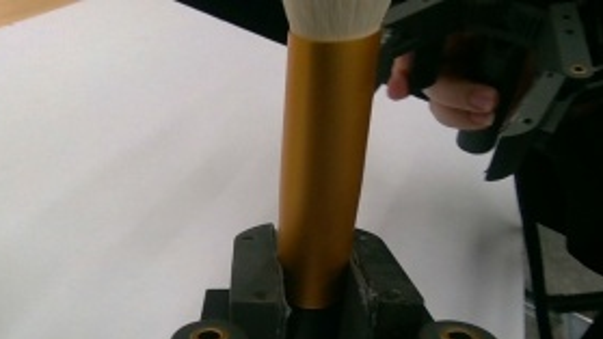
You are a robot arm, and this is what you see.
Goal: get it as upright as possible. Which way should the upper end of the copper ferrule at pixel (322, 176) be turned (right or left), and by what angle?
turn it 16° right
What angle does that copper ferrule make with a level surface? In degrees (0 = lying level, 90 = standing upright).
68°
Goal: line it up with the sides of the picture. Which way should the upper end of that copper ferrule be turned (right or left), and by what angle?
turn it 6° left
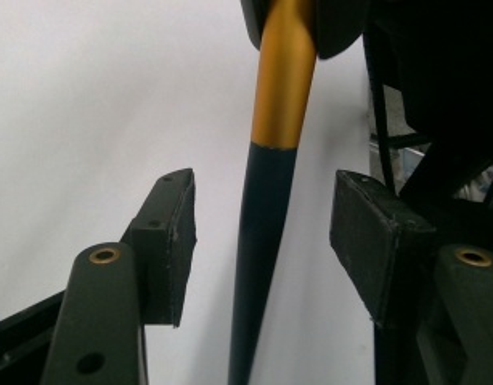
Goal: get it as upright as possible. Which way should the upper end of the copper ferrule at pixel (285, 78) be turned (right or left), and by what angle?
turn it 24° right
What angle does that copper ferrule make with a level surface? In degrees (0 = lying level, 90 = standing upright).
52°
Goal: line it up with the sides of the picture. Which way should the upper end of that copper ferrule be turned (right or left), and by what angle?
turn it 6° left
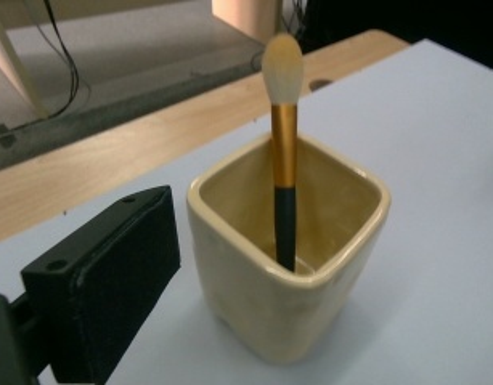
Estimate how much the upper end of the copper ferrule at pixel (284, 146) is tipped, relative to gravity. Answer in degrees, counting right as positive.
-7
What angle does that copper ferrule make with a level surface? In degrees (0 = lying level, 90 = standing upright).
54°
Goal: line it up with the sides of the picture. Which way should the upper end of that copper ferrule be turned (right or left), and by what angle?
0°
